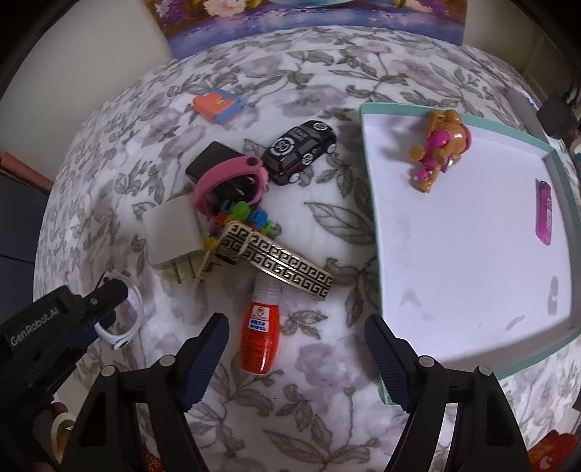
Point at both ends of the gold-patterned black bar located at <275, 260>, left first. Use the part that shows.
<221, 230> and <329, 289>
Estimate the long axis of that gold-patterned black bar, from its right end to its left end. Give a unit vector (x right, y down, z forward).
(-0.84, -0.49, -0.21)
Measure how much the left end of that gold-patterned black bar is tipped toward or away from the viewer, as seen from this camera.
13 deg toward.
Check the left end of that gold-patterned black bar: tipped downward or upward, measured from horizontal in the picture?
Up.
